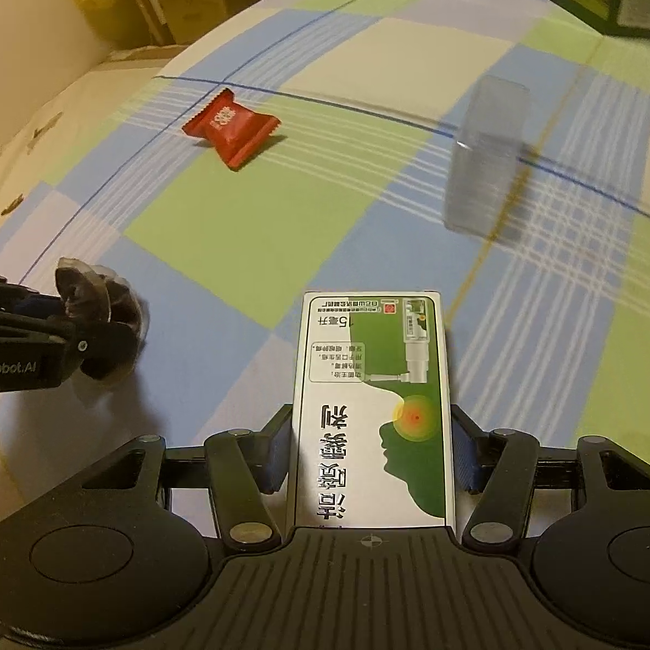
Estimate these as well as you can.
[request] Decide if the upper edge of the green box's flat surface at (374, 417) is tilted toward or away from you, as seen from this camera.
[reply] Away
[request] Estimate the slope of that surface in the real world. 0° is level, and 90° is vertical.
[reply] 6°
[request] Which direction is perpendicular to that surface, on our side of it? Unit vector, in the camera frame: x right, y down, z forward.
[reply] x=-0.13, y=-0.51, z=-0.85
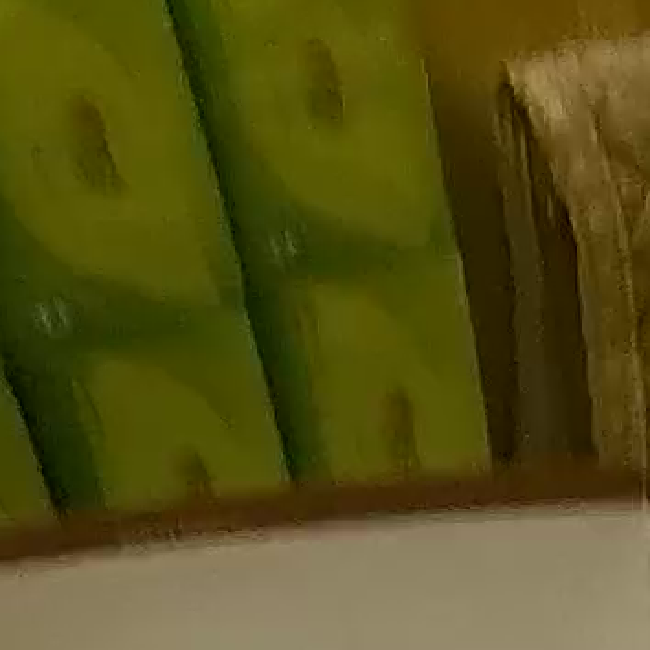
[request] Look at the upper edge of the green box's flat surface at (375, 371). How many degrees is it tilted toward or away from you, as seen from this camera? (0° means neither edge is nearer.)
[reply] 16° toward
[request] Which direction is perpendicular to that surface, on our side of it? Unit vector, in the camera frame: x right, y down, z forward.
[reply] x=0.41, y=0.22, z=-0.88
